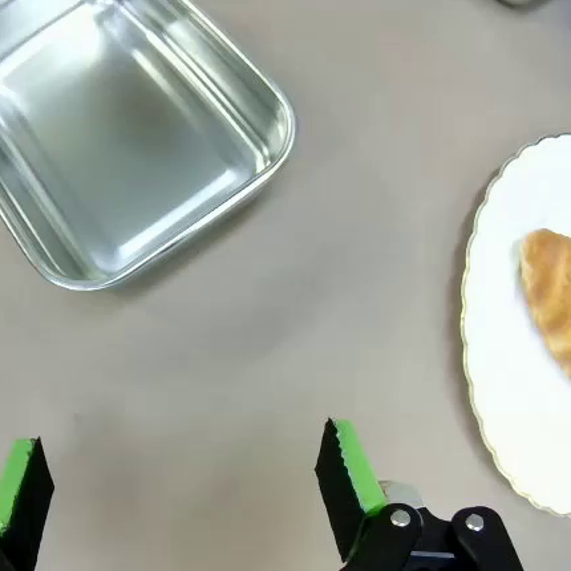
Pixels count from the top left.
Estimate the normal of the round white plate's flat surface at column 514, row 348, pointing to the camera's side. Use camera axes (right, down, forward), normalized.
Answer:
[0.16, -0.14, -0.98]
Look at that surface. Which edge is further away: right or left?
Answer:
Right
